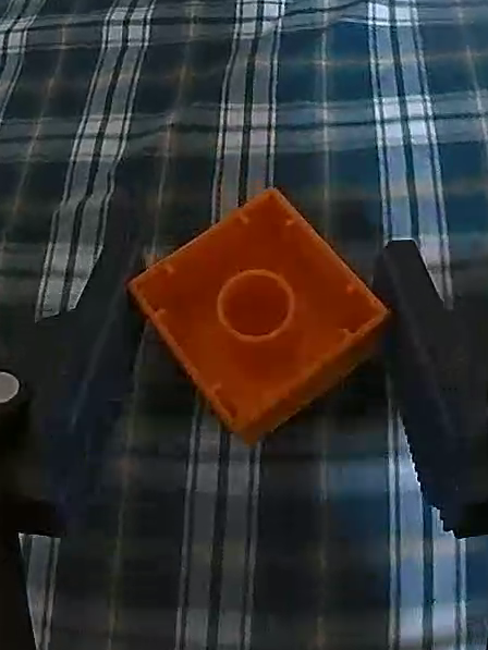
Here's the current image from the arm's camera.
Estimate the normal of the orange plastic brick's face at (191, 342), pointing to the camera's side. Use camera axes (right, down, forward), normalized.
x=-0.11, y=-0.21, z=-0.97
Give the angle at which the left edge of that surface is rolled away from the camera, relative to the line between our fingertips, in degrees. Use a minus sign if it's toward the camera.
5
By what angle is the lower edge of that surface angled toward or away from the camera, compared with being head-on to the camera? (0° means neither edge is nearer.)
11 deg toward.
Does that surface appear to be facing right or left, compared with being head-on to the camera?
Left.
